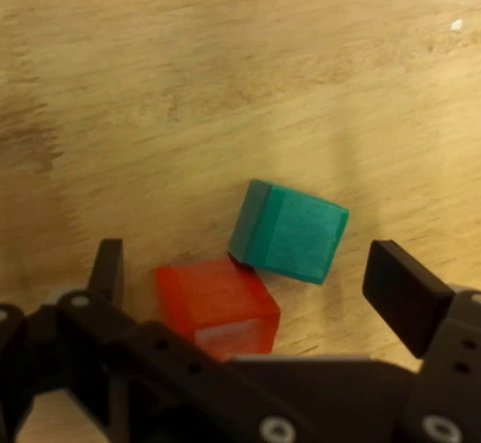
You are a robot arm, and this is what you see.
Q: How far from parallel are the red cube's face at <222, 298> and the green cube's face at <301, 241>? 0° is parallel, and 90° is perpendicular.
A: 72 degrees
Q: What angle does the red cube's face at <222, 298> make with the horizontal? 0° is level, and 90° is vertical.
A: 74 degrees
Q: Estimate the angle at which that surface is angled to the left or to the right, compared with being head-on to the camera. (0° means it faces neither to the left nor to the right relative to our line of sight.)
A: 6 degrees right
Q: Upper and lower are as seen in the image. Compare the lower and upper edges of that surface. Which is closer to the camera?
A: lower
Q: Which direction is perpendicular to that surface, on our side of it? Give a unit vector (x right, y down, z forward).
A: [0.08, -0.89, -0.45]
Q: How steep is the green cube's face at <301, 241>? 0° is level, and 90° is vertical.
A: 3 degrees
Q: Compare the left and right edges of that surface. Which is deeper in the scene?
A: right
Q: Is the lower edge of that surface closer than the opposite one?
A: nope
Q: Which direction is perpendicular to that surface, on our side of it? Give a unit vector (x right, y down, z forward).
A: [0.24, 0.16, -0.96]
